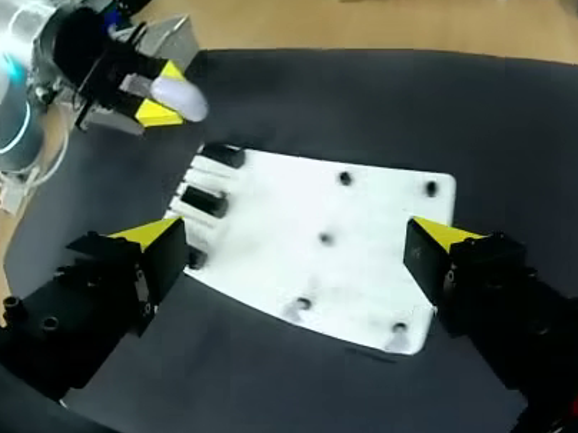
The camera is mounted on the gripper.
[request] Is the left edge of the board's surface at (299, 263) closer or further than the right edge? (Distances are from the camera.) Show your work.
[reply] Normal (right, down, forward): x=-0.37, y=-0.35, z=-0.86
Result: further
